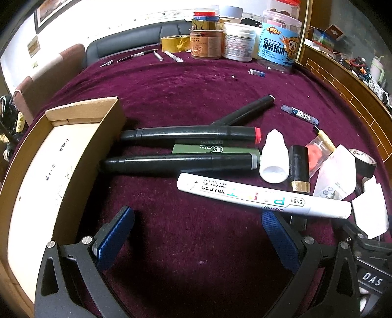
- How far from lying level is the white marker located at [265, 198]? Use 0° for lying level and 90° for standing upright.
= 11°.
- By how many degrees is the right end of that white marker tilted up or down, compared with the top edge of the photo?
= Down by 10°.
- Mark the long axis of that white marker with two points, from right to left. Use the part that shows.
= [351, 210] and [177, 180]
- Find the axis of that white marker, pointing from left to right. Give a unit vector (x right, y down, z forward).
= x=0.93, y=0.15, z=-0.35
